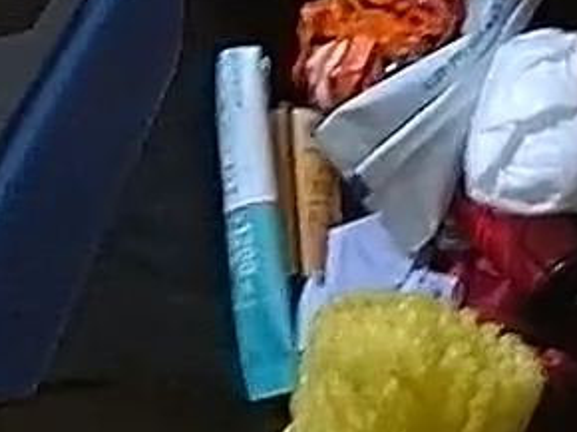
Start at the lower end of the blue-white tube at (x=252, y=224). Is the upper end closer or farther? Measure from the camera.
Farther

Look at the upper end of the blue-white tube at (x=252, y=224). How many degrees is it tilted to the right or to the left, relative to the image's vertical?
Left by 5 degrees

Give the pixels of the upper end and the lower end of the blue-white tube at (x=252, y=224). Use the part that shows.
(x=237, y=46) and (x=271, y=400)

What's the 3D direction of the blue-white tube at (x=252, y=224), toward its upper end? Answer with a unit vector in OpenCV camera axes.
x=-0.08, y=-0.98, z=0.16

